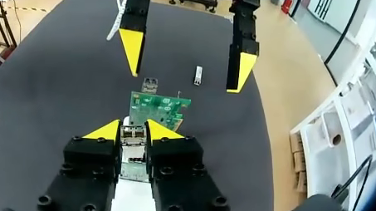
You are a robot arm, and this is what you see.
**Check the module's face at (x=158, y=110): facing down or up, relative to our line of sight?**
down

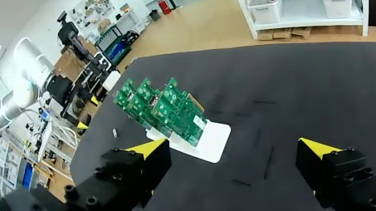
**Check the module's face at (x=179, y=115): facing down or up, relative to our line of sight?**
down

